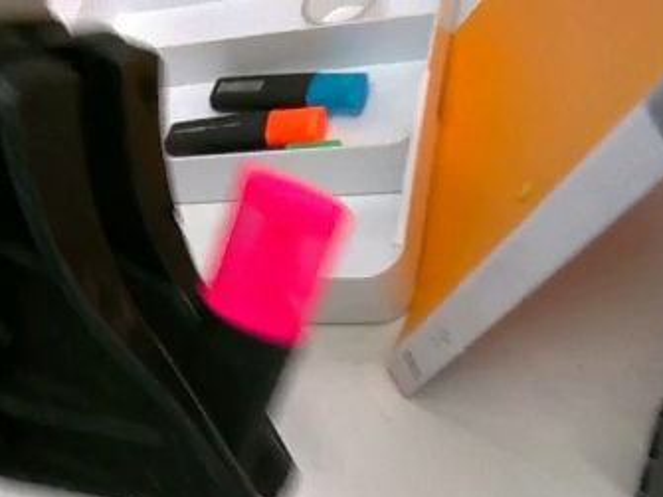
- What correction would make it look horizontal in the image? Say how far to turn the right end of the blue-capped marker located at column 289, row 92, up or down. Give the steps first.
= Ends: right column 369, row 91; left column 210, row 93
Result: Turn it down by 1 degree
